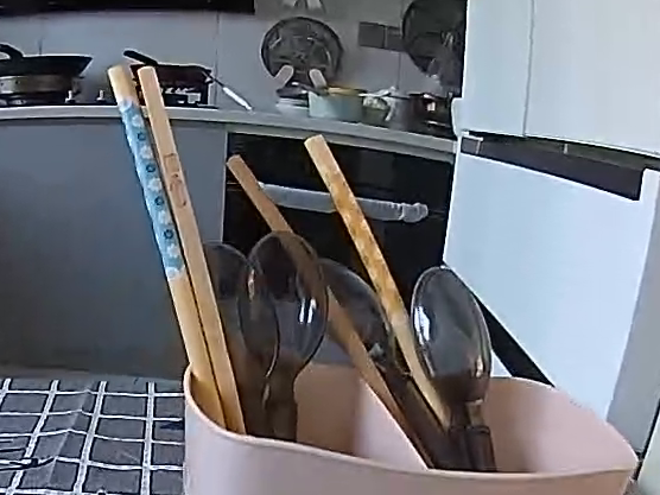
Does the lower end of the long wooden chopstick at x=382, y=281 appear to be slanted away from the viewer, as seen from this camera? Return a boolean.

False

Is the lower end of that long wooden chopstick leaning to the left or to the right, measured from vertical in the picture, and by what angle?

23° right.

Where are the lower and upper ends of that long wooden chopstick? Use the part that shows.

x=440, y=432 and x=312, y=135

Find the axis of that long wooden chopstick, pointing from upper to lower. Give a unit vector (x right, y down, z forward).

(0.38, 0.90, -0.21)

